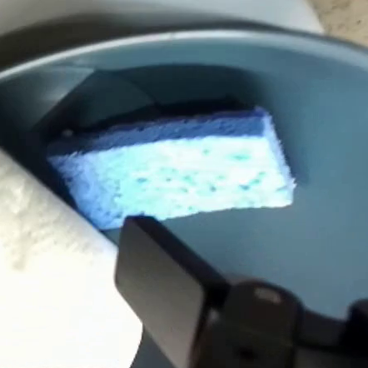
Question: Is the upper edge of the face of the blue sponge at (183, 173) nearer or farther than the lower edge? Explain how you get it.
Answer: Normal (right, down, forward): (-0.04, 0.78, -0.62)
Result: nearer

